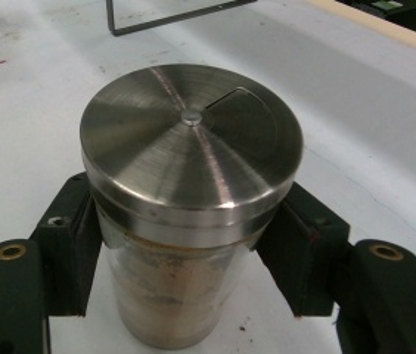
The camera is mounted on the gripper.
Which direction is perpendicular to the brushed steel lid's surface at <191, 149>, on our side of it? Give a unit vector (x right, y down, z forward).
[0.15, -0.64, -0.76]

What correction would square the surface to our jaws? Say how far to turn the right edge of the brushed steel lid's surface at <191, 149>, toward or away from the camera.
0 deg

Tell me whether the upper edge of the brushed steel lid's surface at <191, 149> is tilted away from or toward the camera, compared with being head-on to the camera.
away

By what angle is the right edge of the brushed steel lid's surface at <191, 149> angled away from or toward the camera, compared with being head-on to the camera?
away by 9 deg

